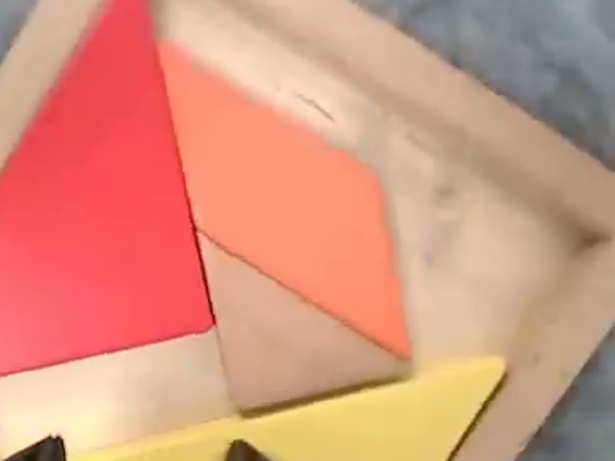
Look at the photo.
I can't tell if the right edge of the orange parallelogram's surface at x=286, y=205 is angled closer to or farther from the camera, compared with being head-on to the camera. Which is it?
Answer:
Farther.
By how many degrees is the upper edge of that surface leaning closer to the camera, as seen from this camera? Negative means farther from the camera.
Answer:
-4
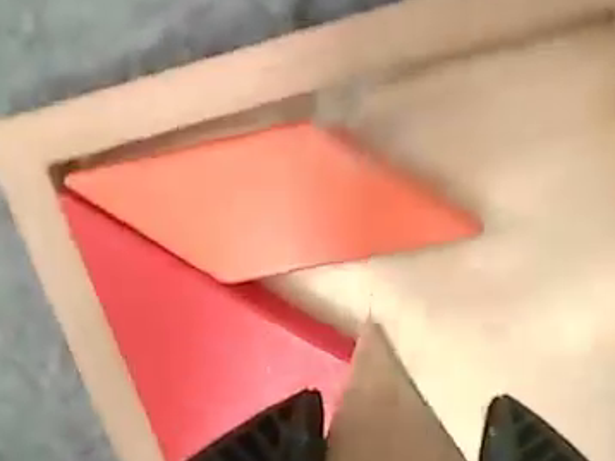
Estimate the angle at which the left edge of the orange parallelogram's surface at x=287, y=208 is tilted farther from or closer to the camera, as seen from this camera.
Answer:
Farther by 15°.
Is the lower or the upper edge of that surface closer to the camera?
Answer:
Upper.
